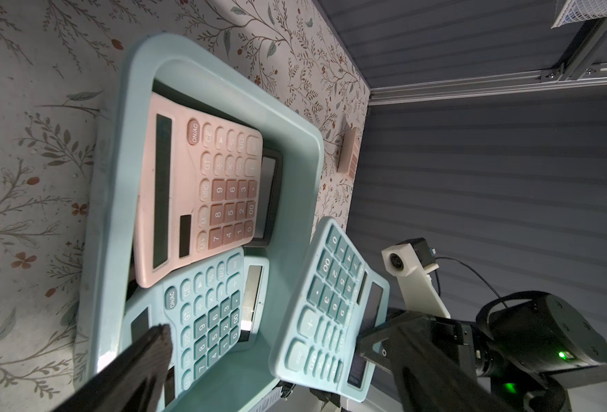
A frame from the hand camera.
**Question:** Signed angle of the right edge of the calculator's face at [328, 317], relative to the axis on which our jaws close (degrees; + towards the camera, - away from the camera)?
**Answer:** -47

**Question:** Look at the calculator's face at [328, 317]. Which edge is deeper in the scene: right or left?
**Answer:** right

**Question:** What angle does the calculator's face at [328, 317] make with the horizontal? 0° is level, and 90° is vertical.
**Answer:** 10°

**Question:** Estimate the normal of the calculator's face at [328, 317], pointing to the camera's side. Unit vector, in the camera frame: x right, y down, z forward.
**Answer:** (0.80, 0.02, -0.60)

